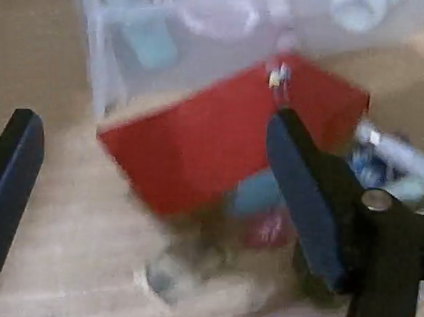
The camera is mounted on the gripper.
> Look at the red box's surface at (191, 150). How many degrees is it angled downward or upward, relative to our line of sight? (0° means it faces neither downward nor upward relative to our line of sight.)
Up by 44°.
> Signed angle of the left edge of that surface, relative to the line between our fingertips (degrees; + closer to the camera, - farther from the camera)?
1
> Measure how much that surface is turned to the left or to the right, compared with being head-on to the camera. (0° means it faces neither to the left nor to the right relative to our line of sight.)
Right by 6°.
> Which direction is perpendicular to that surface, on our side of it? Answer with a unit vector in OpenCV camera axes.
(0.11, -0.67, -0.73)
